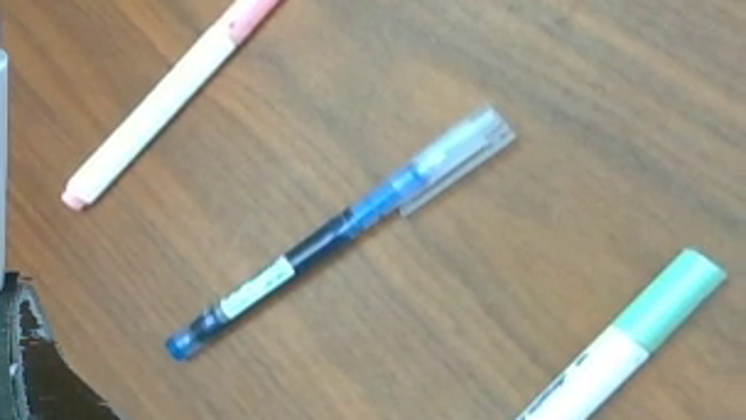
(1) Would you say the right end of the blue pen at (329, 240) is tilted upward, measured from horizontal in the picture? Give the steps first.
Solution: Ends: right (504, 120); left (169, 350)
Result: yes
